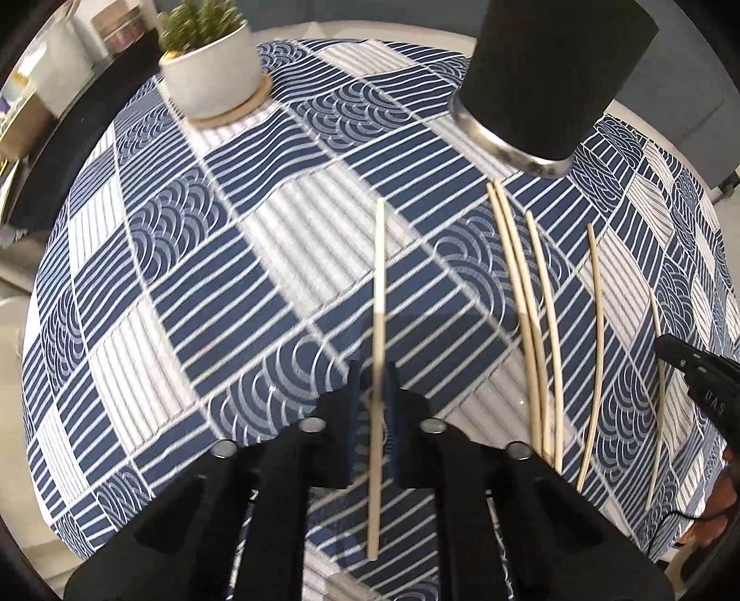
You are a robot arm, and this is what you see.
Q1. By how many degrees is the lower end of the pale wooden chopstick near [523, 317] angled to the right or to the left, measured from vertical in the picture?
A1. 10° right.

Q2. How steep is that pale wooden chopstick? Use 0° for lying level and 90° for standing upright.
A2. 1°.

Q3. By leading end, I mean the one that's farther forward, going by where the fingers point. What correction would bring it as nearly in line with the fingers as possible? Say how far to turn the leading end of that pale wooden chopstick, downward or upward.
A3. Turn it 60° down.

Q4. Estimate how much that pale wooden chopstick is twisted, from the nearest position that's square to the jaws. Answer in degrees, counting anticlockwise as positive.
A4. 6

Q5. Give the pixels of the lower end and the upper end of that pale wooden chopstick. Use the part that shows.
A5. [535, 455] and [487, 183]

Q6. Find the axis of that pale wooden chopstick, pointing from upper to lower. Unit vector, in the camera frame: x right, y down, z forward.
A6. (0.09, 0.96, -0.25)

